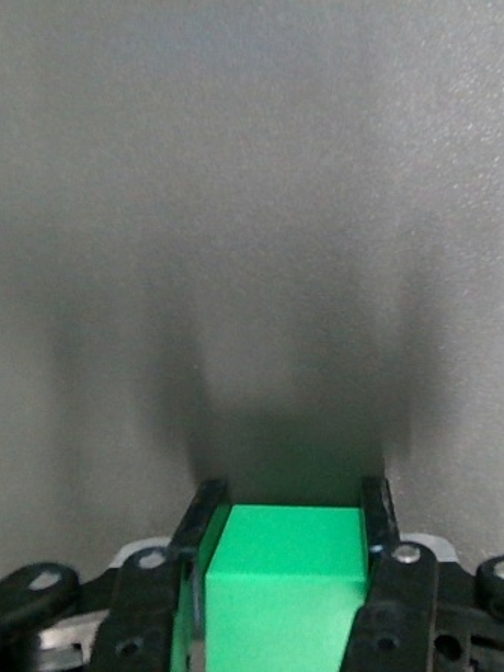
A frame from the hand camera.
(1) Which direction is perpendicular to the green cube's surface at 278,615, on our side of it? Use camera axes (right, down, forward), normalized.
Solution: [-0.16, 0.11, -0.98]
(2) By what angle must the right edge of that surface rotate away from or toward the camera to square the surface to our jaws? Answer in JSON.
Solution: {"turn": "away", "degrees": 1}
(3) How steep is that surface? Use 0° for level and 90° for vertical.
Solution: 3 deg
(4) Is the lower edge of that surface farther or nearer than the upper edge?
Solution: farther
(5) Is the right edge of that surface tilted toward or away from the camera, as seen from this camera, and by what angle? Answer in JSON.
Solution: {"direction": "toward", "degrees": 7}
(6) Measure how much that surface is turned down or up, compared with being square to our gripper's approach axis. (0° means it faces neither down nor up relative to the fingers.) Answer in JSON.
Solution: {"direction": "up", "degrees": 1}
